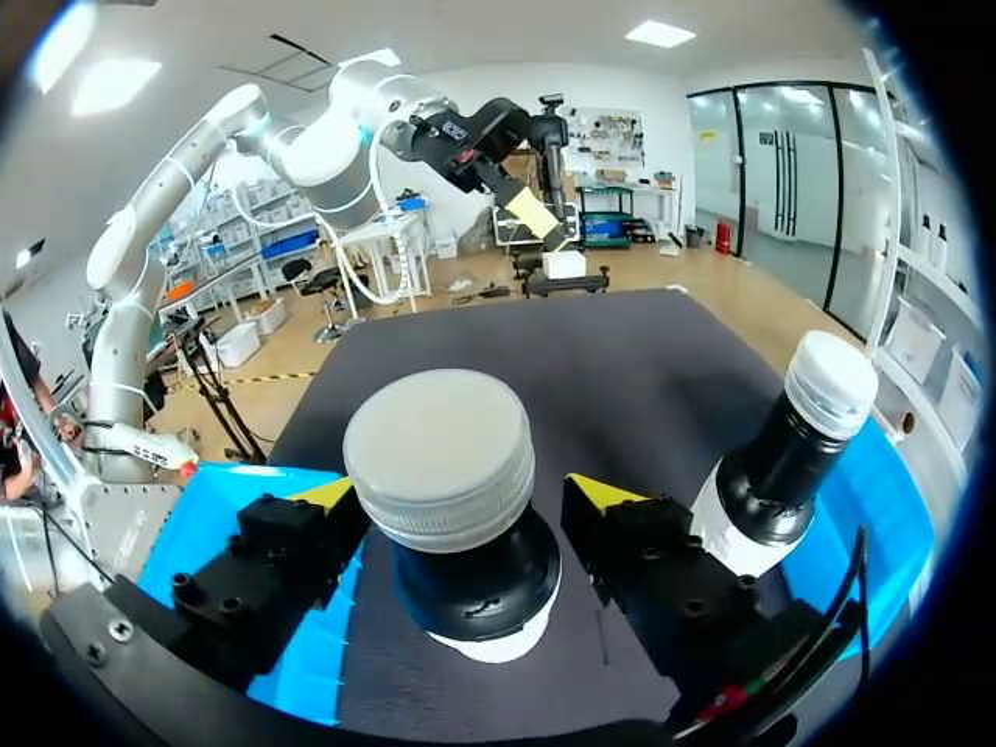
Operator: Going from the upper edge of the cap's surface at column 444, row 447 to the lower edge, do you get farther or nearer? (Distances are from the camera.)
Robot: Nearer.
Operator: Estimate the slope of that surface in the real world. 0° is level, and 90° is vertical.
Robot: 10 deg.
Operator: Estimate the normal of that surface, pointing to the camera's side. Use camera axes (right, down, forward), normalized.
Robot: (-0.03, -0.72, -0.70)
